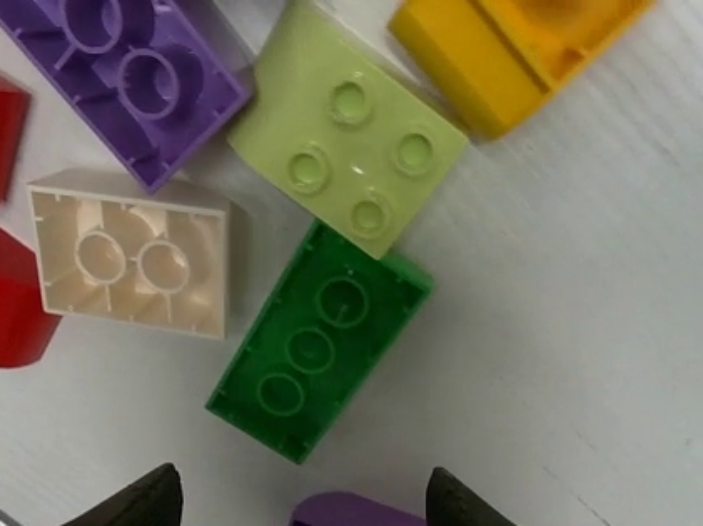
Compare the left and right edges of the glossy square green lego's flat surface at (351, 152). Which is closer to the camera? the right edge
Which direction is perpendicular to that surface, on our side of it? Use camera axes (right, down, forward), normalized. [-0.17, 0.27, -0.95]
